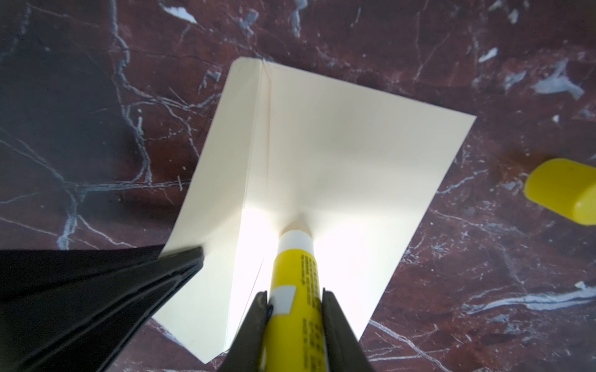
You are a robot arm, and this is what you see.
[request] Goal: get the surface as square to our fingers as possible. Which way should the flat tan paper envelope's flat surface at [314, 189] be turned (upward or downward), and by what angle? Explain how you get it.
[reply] Normal (right, down, forward): x=0.02, y=0.41, z=-0.91
Fingers: x=-0.01, y=-0.46, z=0.89
Result: Turn it down by 3 deg.
